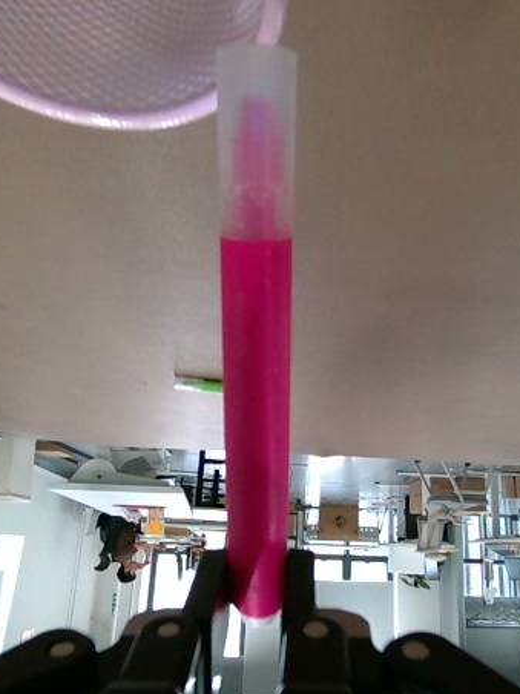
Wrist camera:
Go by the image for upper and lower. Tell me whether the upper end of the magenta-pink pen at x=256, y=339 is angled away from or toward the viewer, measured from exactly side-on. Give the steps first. Ends: upper x=258, y=45; lower x=256, y=621
Axis, lower to upper (right, down, forward): (0.01, -0.92, -0.38)
Result: toward
